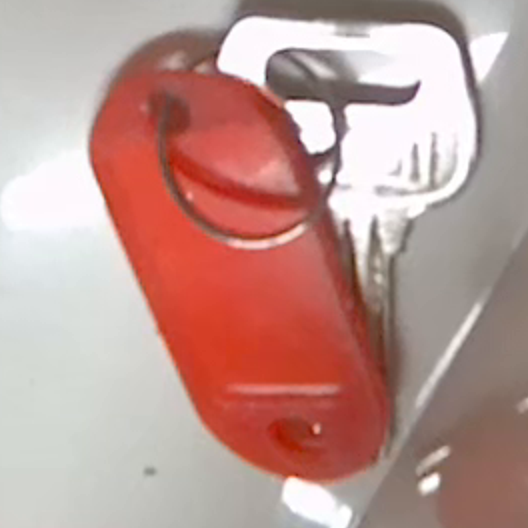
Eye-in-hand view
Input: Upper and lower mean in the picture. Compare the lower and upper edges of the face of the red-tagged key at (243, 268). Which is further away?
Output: lower
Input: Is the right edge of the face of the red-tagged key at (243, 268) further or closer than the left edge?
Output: closer
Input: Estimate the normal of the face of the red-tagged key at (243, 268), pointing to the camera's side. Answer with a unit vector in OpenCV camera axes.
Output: x=-0.27, y=0.61, z=-0.74
